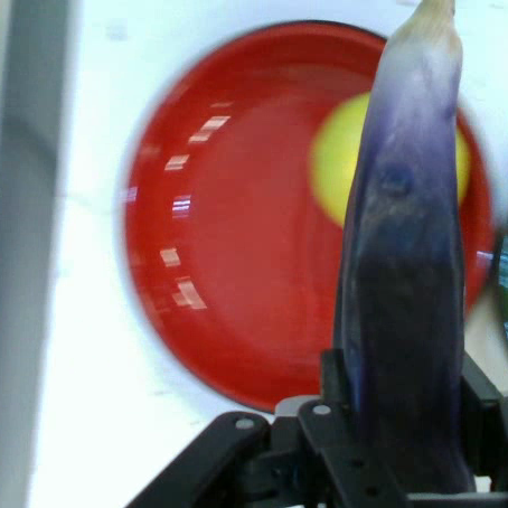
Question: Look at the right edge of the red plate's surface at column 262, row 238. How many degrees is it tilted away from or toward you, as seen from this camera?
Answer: 20 deg toward me

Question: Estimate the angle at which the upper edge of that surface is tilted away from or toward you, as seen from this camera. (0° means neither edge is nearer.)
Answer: 3 deg away from me

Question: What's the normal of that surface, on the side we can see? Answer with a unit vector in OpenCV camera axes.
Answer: x=-0.35, y=-0.03, z=-0.94

